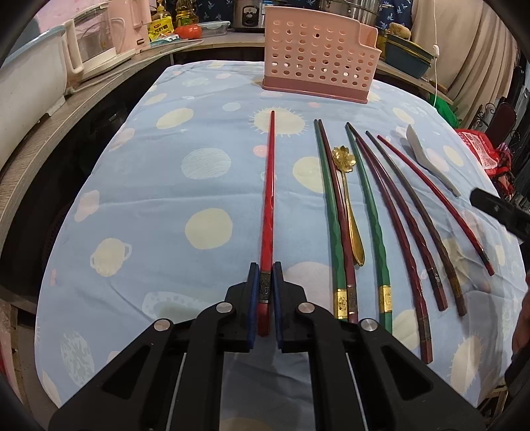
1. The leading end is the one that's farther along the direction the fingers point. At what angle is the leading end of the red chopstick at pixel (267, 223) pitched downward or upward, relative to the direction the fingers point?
up by 40 degrees
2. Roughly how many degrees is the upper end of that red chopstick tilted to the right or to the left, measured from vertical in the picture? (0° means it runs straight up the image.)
right by 2 degrees
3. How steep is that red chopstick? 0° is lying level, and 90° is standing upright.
1 degree
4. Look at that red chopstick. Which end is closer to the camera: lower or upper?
lower
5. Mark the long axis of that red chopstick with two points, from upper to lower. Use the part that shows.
(272, 110) and (262, 336)
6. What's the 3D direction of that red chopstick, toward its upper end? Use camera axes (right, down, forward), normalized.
(0.04, -0.82, 0.56)
